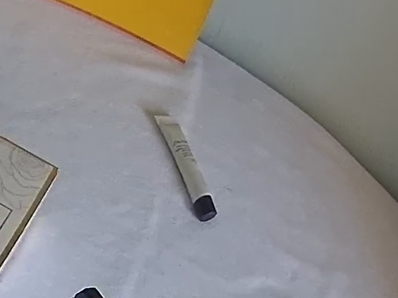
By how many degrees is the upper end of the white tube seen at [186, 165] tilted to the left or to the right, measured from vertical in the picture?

Left by 24°.

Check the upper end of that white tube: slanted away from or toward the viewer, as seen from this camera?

Away.

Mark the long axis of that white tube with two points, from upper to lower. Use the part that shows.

[161, 111] and [209, 220]

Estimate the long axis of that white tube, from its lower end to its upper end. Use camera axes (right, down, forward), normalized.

[-0.40, -0.77, 0.50]

